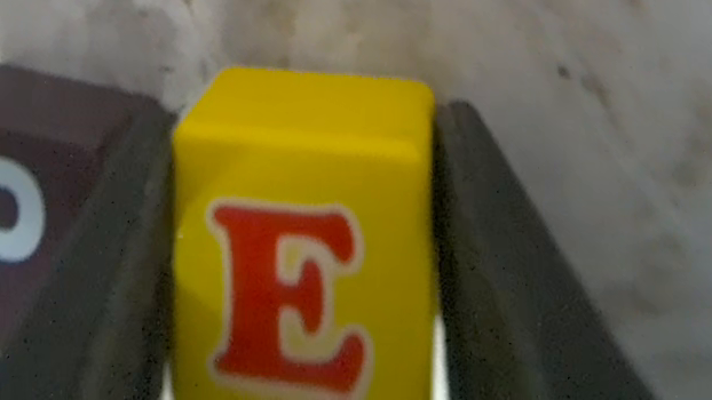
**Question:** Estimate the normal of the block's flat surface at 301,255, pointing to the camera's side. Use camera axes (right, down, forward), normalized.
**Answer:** (-0.03, 0.45, -0.89)

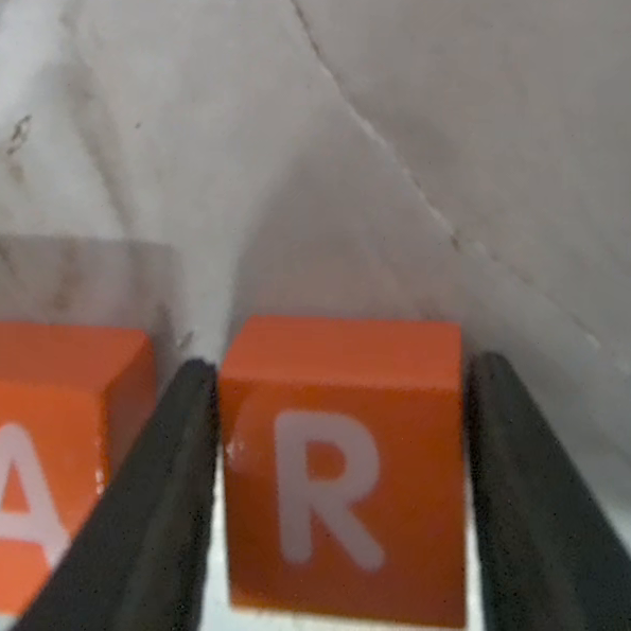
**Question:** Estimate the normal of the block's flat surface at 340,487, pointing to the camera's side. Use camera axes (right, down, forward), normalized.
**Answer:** (-0.12, 0.44, -0.89)

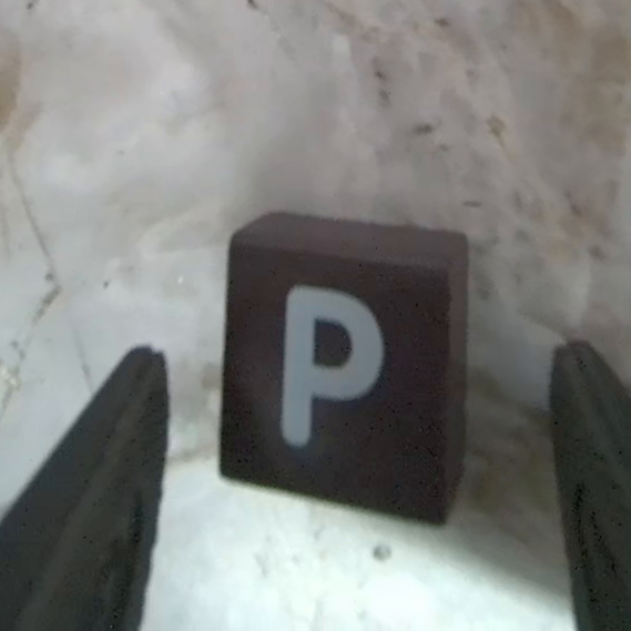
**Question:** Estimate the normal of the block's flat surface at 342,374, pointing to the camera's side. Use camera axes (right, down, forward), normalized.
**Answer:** (-0.33, 0.30, -0.89)

